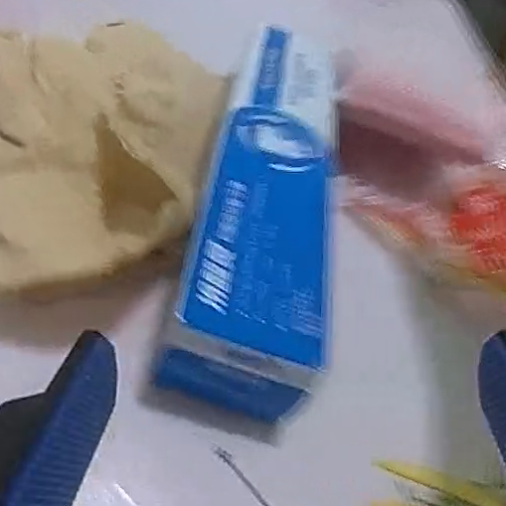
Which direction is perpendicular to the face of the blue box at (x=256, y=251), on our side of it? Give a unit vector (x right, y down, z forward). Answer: x=0.33, y=-0.62, z=-0.71
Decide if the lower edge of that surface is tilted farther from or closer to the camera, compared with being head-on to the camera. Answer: closer
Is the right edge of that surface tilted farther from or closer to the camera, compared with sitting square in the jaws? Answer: farther
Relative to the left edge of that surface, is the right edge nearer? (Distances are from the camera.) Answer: no
